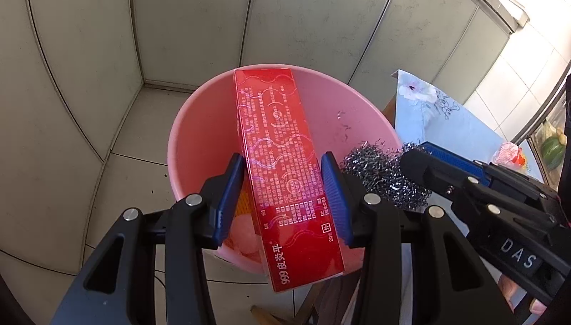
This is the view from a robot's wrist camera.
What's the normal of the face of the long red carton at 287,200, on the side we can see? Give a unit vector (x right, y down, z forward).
[0.15, -0.30, -0.94]
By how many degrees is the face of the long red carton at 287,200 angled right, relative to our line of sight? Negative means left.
9
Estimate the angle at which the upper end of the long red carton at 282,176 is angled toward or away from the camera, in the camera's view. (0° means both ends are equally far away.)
away by 15 degrees
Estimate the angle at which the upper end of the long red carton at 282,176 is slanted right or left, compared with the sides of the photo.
left by 13 degrees
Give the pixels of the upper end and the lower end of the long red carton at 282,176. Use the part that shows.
258,64 and 310,285
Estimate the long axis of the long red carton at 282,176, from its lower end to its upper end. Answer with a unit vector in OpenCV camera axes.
[-0.22, -0.94, 0.25]
